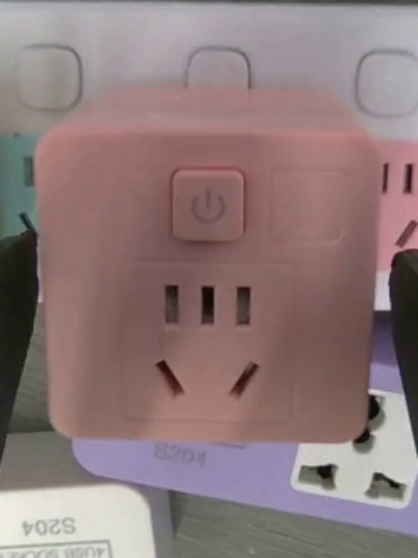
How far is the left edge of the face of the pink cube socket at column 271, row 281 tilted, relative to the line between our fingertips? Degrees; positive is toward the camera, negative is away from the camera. 0
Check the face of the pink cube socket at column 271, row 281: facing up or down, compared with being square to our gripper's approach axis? Up.
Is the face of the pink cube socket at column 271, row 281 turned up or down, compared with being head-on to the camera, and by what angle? 21° down.
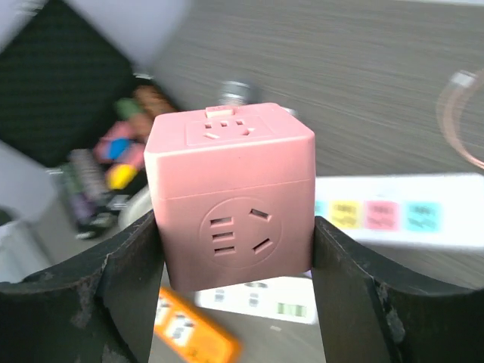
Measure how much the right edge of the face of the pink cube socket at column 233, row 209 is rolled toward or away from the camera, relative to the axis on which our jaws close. 6° away.
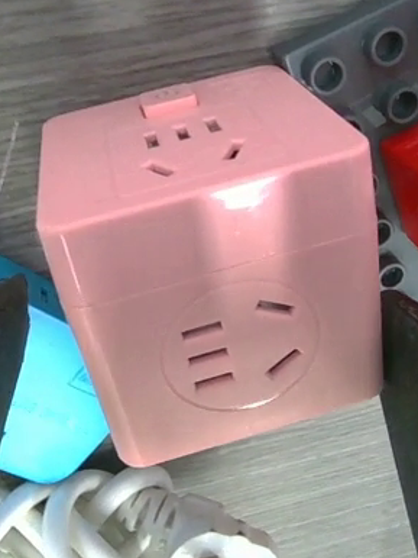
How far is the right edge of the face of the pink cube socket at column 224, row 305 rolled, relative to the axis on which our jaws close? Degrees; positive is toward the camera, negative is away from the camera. -13
